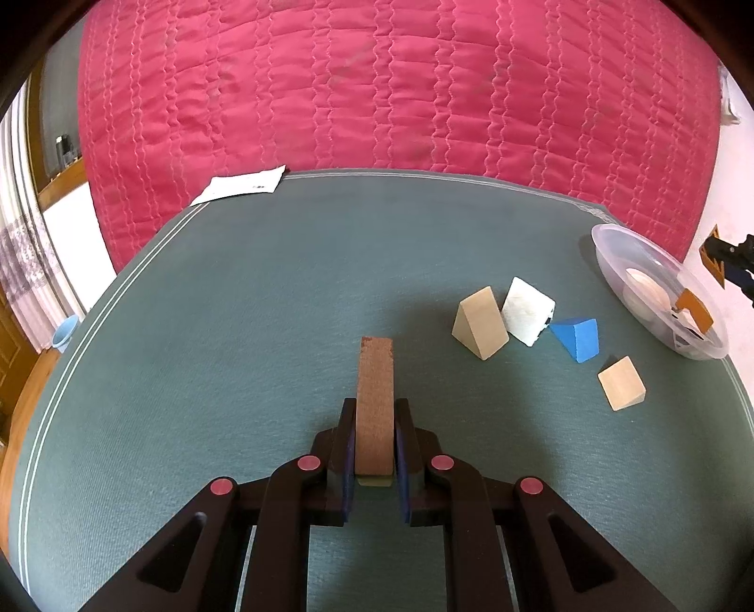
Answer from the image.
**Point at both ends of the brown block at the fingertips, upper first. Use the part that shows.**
column 376, row 337 and column 373, row 483

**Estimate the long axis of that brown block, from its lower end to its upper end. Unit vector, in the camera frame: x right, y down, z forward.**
x=0.02, y=-0.76, z=0.65

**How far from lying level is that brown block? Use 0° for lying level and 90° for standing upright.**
8 degrees

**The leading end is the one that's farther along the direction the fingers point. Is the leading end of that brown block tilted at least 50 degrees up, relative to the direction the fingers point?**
no

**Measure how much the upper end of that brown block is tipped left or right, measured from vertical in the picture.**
right by 1 degree

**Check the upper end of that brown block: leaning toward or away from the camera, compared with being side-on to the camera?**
away from the camera

